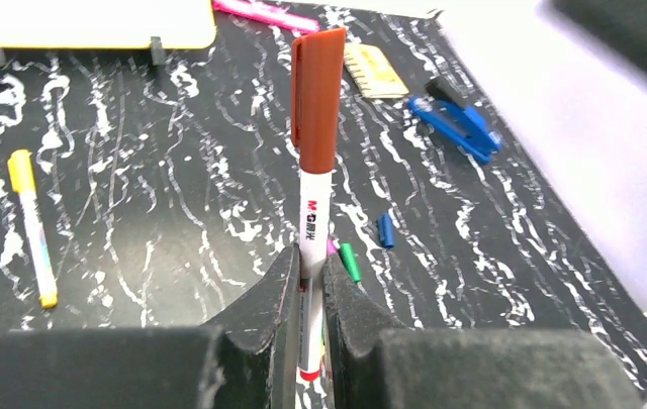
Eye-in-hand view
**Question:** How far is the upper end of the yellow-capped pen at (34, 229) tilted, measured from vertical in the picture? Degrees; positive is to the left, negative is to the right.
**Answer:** 12

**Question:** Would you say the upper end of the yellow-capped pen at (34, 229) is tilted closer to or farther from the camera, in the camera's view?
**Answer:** Farther.

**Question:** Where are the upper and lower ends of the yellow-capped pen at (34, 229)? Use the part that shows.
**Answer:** (17, 150) and (51, 307)

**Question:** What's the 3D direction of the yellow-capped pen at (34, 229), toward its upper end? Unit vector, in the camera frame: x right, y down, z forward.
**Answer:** [-0.43, -0.84, 0.33]

